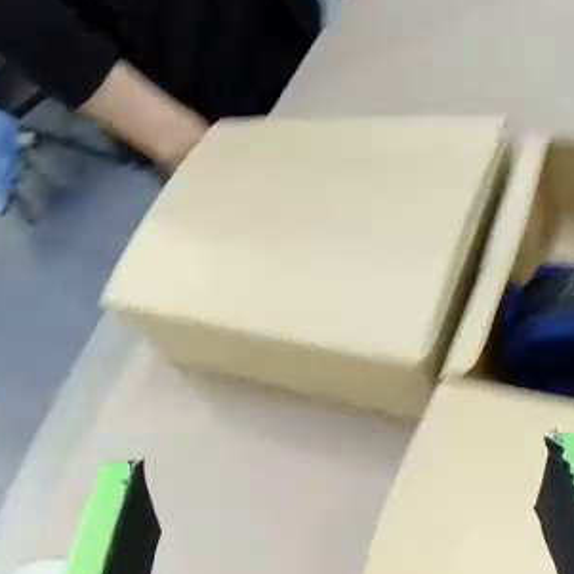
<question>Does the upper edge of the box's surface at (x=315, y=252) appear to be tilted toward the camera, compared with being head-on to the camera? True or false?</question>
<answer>False.</answer>
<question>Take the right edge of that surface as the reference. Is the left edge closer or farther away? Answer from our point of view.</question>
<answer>Farther away.</answer>
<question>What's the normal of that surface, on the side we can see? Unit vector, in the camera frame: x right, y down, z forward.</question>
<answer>x=-0.39, y=-0.56, z=-0.73</answer>
